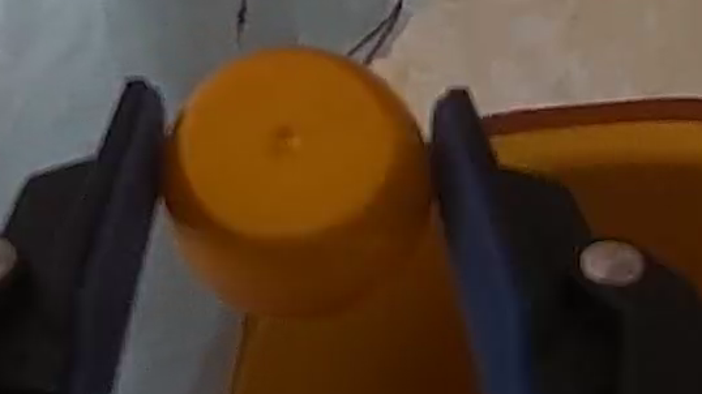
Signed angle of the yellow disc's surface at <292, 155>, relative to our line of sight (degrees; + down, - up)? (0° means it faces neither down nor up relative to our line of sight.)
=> -18
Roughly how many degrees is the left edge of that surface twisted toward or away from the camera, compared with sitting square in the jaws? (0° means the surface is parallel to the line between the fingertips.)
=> 7° away from the camera
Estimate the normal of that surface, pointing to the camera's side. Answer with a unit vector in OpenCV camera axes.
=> (-0.06, -0.25, -0.97)
